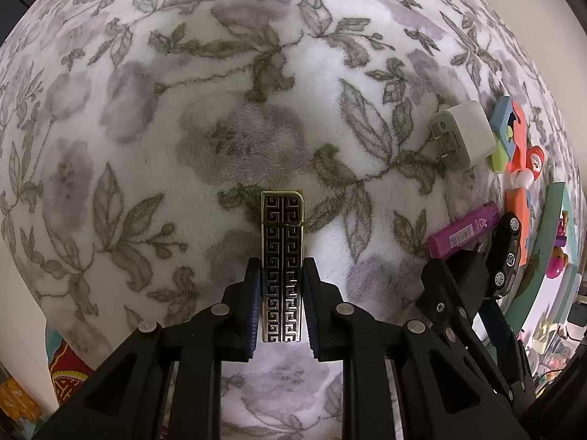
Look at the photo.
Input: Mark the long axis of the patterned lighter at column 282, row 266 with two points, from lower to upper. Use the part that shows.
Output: column 282, row 342 and column 281, row 190
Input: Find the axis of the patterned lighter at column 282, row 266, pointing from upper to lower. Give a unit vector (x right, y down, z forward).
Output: x=0.00, y=1.00, z=0.07
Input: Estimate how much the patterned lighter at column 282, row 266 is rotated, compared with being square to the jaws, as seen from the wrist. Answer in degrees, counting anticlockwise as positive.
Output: 1
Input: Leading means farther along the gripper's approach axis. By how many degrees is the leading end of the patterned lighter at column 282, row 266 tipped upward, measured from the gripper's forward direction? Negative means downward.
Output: 75
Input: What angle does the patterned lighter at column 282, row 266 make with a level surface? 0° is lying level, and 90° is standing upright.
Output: 1°
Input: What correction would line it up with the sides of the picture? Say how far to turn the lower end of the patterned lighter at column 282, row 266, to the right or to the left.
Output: 0°
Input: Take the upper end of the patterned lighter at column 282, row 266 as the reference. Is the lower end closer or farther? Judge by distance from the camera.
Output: farther
